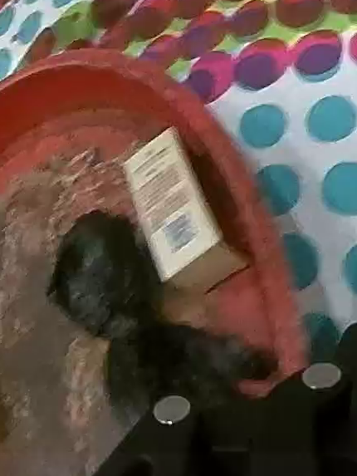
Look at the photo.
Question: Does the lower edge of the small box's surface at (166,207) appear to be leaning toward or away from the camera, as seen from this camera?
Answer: toward

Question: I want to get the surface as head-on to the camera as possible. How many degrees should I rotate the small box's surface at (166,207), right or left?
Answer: turn it 37 deg right

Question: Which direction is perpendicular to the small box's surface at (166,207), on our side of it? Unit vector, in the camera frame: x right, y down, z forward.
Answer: (-0.55, -0.28, -0.78)

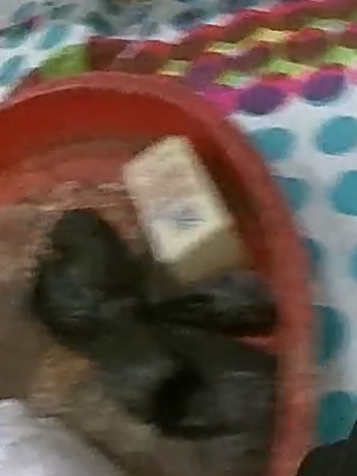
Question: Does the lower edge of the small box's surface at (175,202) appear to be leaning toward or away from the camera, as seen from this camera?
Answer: toward

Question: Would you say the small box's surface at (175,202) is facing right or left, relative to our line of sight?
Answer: left

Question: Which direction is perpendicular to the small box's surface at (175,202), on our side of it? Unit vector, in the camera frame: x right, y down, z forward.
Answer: (-0.45, -0.53, -0.72)

